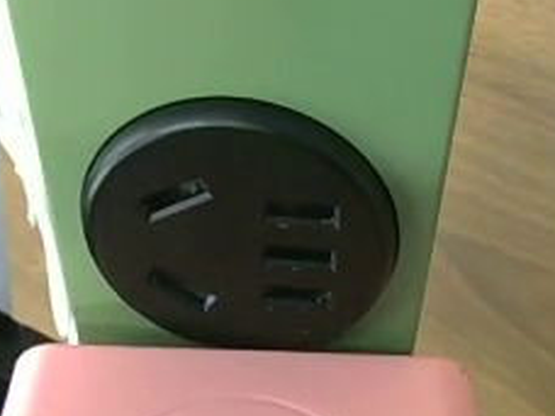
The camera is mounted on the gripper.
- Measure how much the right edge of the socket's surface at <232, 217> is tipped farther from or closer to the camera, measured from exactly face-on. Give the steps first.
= Normal (right, down, forward): (-0.06, 0.64, -0.77)
Result: closer to the camera by 7°
